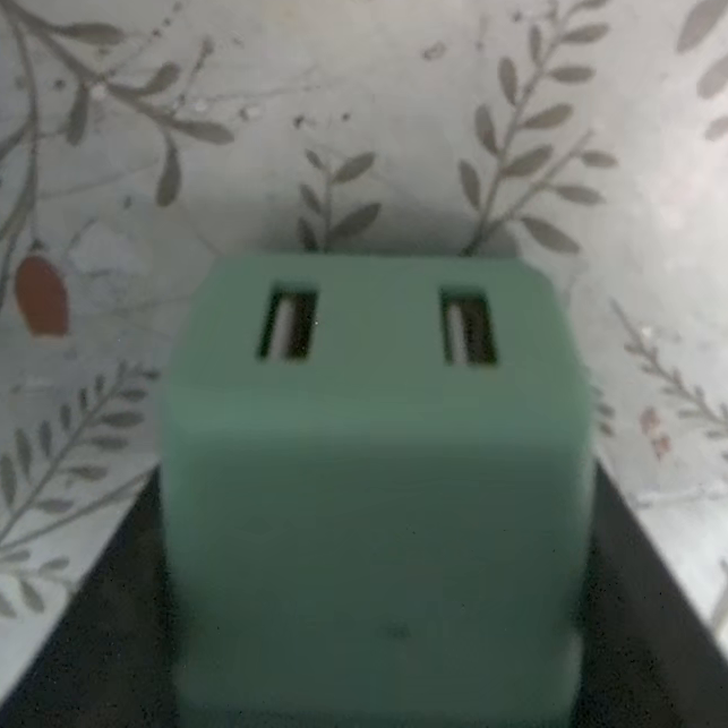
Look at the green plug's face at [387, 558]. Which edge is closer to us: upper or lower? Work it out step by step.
Normal (right, down, forward): [-0.03, 0.54, -0.84]
Result: The upper edge.
